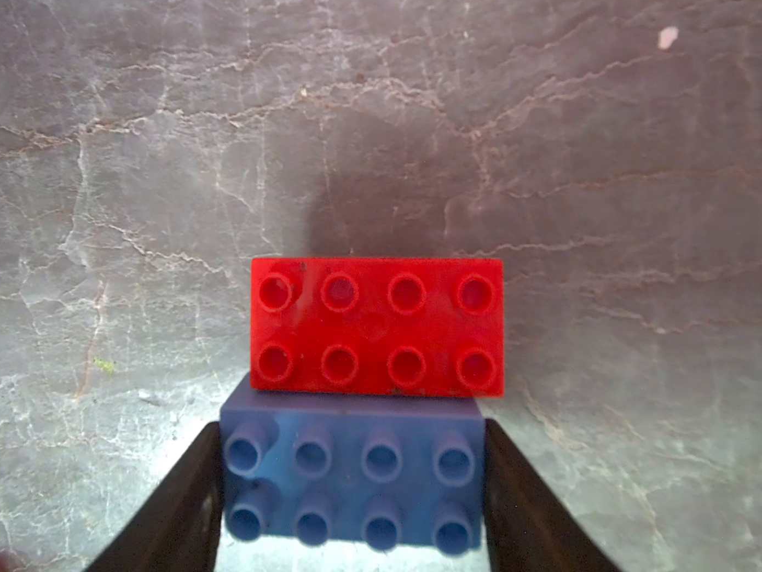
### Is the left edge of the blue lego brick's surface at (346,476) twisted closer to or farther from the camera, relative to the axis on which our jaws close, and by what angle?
3 degrees farther from the camera

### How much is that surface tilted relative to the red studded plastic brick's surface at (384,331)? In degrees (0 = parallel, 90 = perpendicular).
1 degree

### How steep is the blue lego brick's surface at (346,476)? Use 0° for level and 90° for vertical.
1 degree

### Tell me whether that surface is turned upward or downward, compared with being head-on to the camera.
downward

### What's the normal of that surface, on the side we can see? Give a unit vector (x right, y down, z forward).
[0.01, 0.13, -0.99]

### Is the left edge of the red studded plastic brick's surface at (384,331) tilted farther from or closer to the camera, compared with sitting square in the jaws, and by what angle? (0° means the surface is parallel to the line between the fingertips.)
4 degrees farther from the camera

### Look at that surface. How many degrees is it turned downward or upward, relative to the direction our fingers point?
26 degrees upward

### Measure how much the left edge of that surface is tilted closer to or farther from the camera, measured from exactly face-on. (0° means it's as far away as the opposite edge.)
0 degrees

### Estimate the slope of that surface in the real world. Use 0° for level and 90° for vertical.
1 degree

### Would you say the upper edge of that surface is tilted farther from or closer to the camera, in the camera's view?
closer to the camera

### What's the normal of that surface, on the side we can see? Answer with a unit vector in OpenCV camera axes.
[-0.01, 0.14, -0.99]

